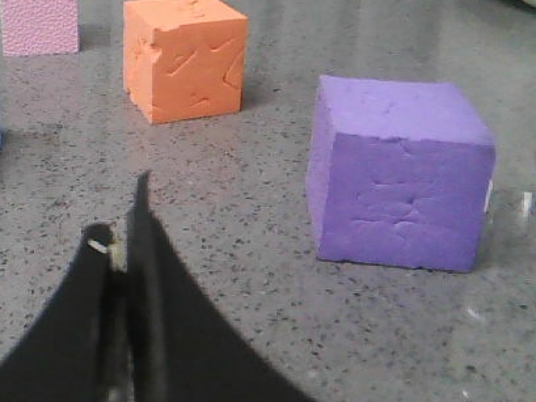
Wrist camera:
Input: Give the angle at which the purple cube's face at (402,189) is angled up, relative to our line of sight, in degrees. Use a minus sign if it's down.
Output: -30
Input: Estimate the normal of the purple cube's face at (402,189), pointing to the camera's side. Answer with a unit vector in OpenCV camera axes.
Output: [0.02, 0.51, -0.86]
